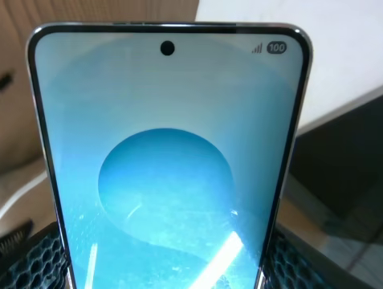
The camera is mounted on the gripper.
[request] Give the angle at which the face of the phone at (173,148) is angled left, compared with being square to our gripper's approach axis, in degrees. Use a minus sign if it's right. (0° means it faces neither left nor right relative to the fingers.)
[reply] 1
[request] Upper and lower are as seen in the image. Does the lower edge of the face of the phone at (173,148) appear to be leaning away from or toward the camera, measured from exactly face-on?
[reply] away from the camera
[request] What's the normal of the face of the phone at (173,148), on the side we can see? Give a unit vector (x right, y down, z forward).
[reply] [0.09, 0.37, -0.92]
